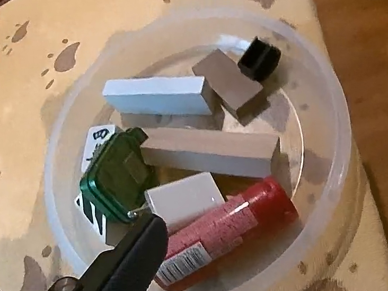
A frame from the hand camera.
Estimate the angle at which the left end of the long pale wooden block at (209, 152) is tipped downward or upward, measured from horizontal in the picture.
6 degrees upward.
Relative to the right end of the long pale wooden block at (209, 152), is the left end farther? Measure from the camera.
Yes.
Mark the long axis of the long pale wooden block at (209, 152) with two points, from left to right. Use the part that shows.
(141, 144) and (277, 159)
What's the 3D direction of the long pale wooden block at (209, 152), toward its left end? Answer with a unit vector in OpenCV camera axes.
[-0.91, -0.10, 0.41]
